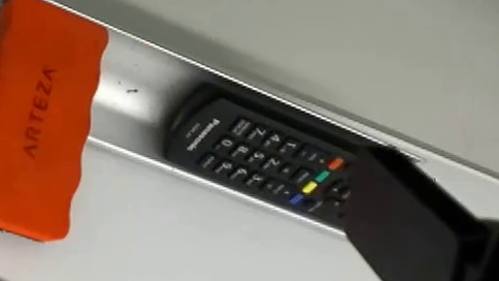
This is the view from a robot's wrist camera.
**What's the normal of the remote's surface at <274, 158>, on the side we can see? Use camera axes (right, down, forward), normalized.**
(0.21, 0.69, -0.69)

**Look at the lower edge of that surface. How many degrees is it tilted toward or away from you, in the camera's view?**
away by 47 degrees

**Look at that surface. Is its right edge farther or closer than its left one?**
farther

